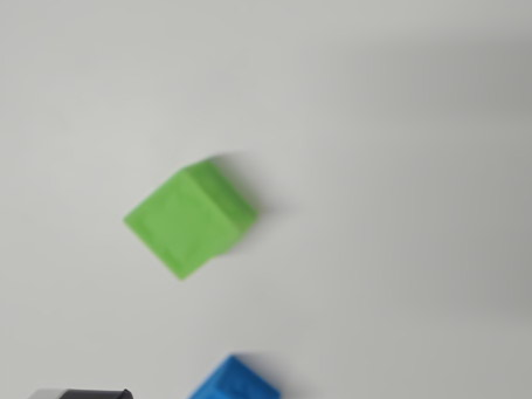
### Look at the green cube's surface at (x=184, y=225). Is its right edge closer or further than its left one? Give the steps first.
Normal (right, down, forward): [-0.18, 0.19, -0.96]
Result: closer

